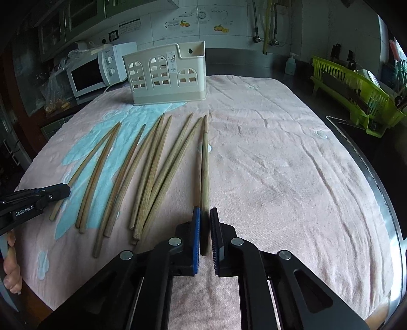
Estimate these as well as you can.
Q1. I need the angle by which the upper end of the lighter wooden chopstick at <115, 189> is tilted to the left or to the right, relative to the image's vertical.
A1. 21 degrees to the right

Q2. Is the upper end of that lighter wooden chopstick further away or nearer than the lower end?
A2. further away

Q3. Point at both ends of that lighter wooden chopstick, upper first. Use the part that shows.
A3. <145, 124> and <95, 257>

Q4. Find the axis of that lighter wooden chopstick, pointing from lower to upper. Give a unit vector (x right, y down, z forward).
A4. [-0.01, -0.70, 0.71]

